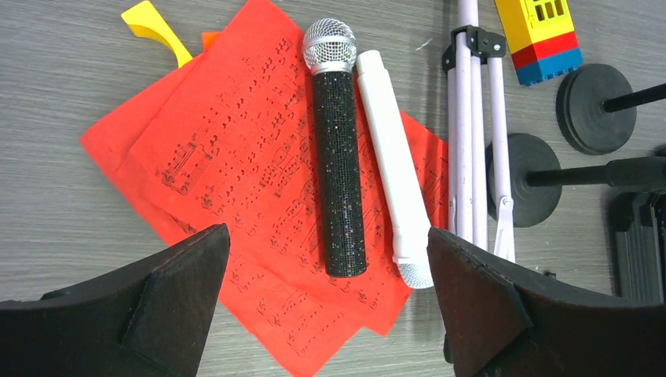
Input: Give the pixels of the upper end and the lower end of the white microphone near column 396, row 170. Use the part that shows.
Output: column 370, row 50 and column 421, row 288
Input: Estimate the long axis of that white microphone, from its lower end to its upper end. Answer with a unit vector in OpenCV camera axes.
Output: (-0.21, -0.98, 0.01)
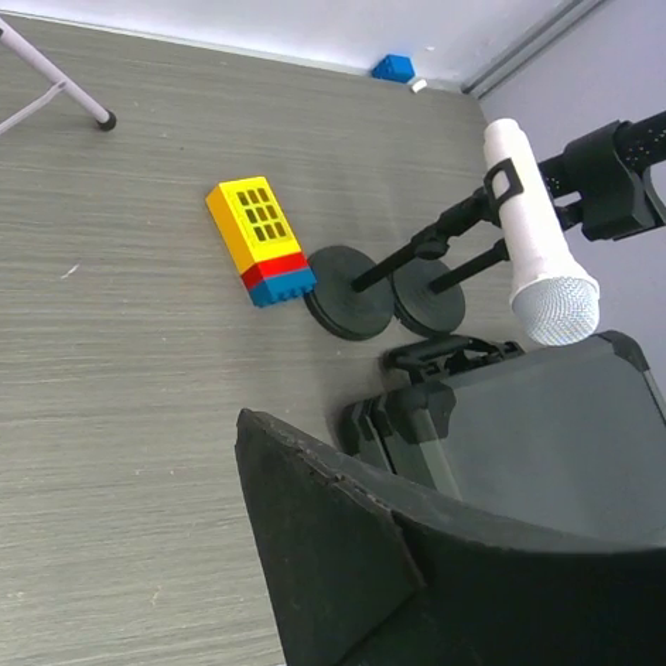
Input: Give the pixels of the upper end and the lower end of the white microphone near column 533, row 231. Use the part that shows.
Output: column 497, row 120 and column 569, row 343
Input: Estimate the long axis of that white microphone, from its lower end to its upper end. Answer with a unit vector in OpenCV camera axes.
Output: (-0.02, -0.77, 0.63)
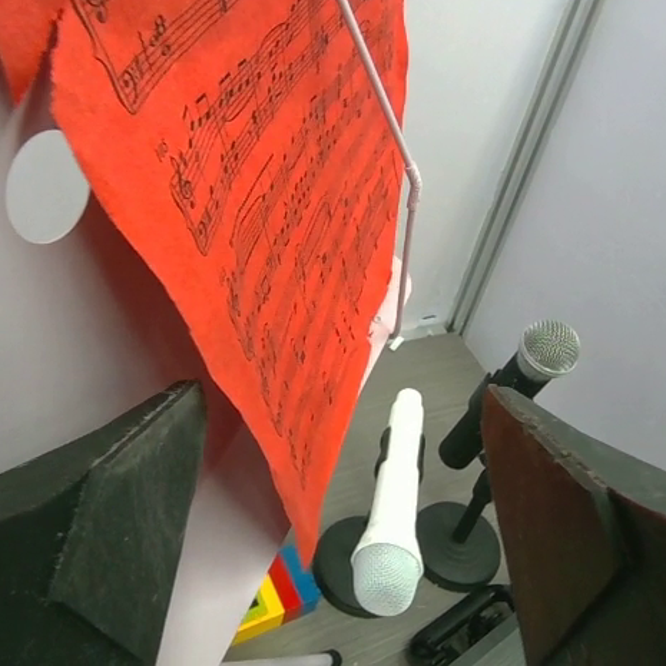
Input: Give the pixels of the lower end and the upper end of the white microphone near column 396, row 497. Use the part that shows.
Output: column 379, row 615 and column 412, row 389
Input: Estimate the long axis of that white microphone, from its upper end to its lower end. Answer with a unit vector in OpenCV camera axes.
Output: (-0.19, 0.47, -0.86)
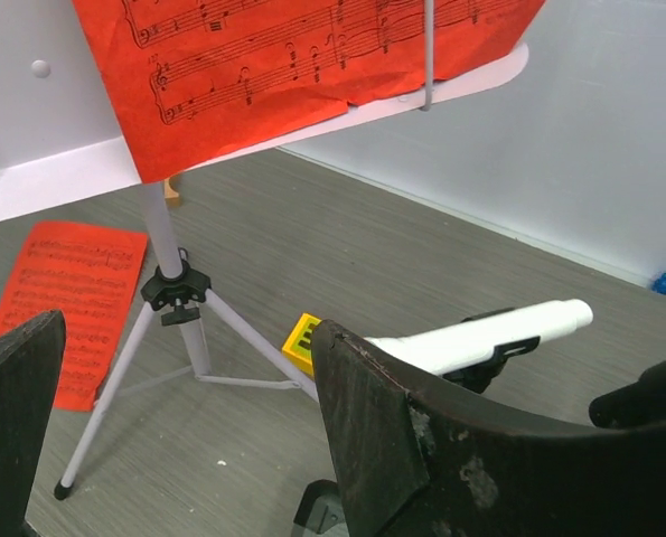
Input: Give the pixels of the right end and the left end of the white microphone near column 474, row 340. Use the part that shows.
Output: column 592, row 312 and column 374, row 363
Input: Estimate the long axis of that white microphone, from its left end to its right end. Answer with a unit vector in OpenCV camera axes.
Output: (0.87, -0.16, 0.47)
